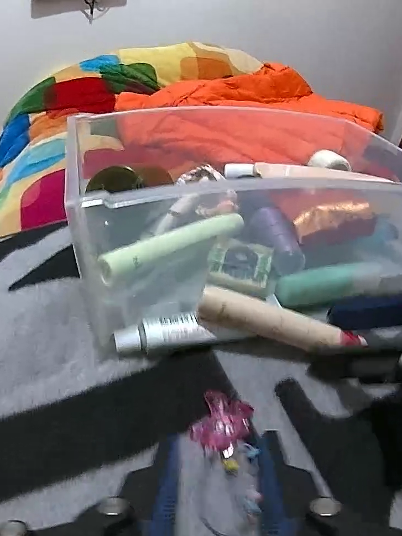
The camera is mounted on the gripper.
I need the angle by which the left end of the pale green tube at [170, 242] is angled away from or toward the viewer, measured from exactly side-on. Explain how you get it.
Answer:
Ends: left [99, 271]; right [242, 217]
Axis, right to left (right, down, forward): (-0.93, 0.35, -0.15)
Result: Toward by 5 deg
